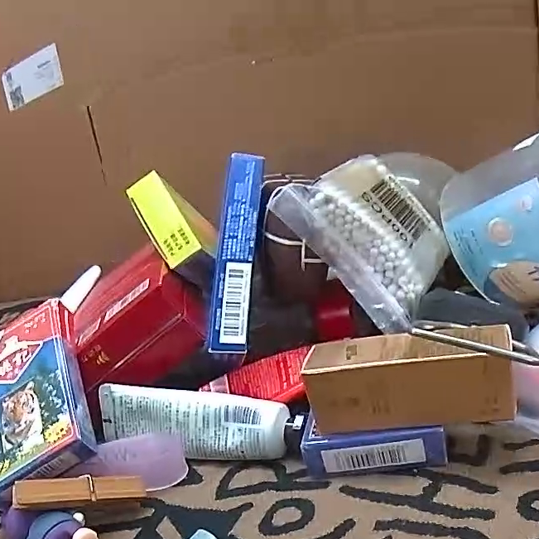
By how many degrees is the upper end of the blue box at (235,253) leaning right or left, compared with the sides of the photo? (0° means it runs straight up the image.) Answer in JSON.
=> {"direction": "right", "degrees": 5}
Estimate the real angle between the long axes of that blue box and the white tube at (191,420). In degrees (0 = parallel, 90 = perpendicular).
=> 75 degrees
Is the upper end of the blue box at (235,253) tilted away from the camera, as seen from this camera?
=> Yes
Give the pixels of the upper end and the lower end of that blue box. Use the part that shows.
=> (246,153) and (228,354)
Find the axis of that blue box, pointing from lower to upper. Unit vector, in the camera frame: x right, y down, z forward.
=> x=0.04, y=-0.91, z=0.40
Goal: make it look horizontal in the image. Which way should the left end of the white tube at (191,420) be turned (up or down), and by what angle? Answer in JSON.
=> {"turn": "down", "degrees": 12}
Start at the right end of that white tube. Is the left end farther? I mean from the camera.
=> Yes
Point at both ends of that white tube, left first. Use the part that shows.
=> (96,401) and (287,441)
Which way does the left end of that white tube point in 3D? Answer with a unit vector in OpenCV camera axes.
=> x=-0.88, y=-0.11, z=0.45
